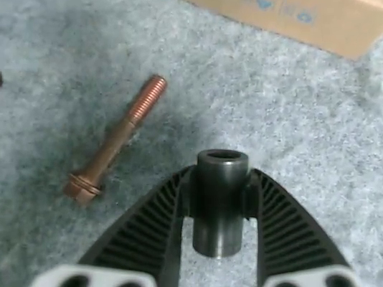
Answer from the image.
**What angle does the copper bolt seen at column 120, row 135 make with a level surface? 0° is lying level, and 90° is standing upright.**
3 deg

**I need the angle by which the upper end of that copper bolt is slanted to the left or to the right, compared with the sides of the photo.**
Right by 36 deg

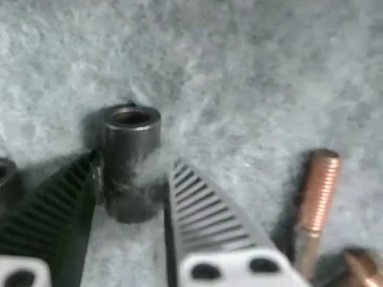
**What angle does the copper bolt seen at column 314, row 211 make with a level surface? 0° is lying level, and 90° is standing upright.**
1 deg

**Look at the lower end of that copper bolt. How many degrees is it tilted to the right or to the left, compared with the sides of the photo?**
Left by 13 deg

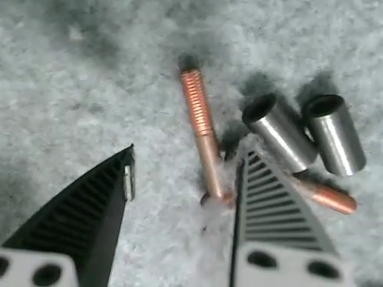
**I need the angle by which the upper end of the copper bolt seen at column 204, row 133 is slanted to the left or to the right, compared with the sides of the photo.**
Left by 13 deg

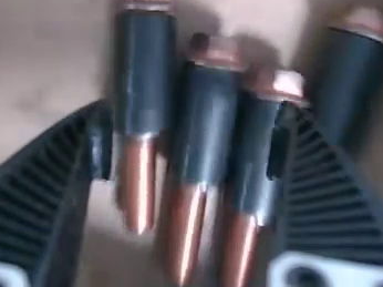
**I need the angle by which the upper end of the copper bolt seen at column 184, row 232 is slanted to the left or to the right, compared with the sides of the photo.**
Right by 8 deg

